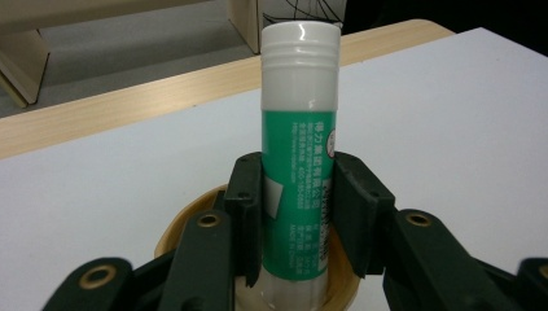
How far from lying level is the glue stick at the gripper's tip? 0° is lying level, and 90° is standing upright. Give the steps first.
Ends: lower (292, 310); upper (302, 21)
Axis, upper to lower (right, down, forward): x=-0.02, y=0.99, z=0.17
Up: x=-0.01, y=-0.66, z=-0.75
Result: 51 degrees
